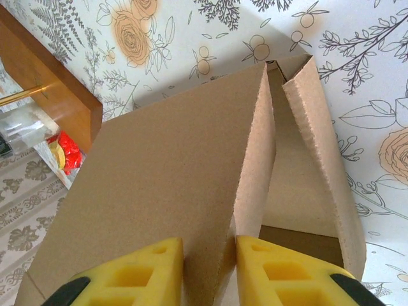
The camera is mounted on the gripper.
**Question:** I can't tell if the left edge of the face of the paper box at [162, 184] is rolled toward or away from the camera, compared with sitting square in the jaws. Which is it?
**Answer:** Away

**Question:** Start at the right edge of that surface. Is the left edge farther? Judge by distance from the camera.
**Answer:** Yes

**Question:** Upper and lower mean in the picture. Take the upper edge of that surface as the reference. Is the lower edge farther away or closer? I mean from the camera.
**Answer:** Closer

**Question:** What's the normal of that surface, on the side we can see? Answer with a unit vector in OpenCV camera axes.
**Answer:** (-0.64, -0.43, -0.63)

